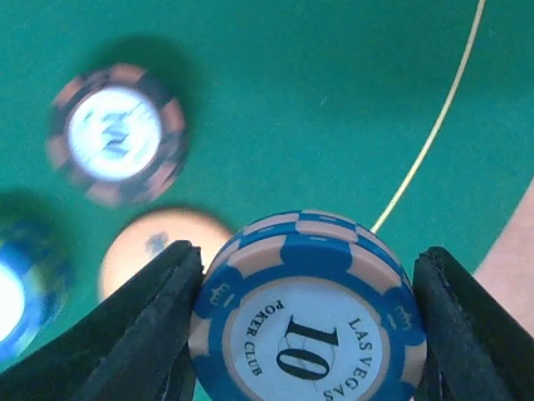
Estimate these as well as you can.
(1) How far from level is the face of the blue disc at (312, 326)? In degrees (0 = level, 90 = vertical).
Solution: 3°
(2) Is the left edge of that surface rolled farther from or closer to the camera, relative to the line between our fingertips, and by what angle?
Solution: 2° farther
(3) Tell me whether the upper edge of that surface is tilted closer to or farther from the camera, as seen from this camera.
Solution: closer
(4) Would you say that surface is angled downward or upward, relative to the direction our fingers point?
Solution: up
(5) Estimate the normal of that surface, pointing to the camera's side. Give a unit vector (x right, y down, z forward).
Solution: [-0.12, 0.34, -0.93]
